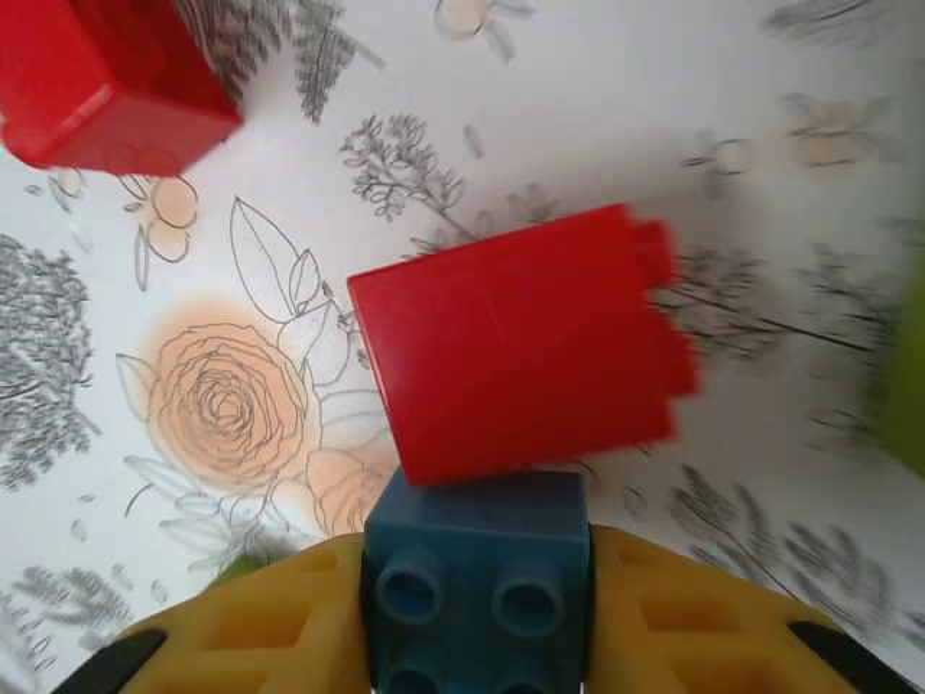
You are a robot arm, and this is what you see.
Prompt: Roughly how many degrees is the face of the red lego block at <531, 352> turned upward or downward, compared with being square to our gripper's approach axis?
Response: 13° up

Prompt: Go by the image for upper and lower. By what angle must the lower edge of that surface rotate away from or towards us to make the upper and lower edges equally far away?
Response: turn it 12° towards us

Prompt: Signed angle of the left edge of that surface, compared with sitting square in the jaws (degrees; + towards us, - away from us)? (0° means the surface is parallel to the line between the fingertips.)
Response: -11

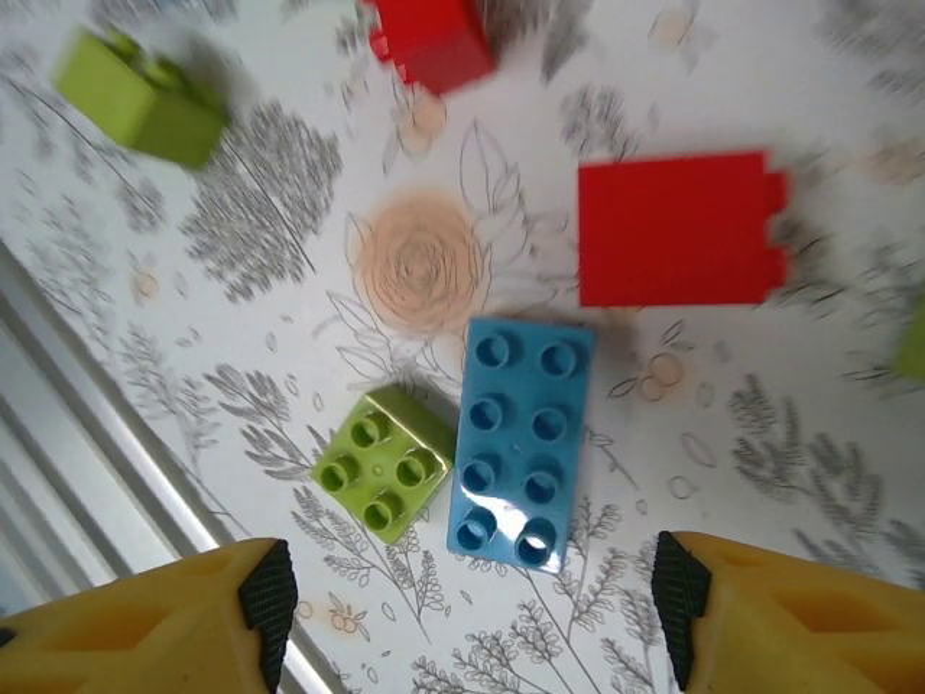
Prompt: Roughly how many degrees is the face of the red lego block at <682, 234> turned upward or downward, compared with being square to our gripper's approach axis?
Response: 21° up

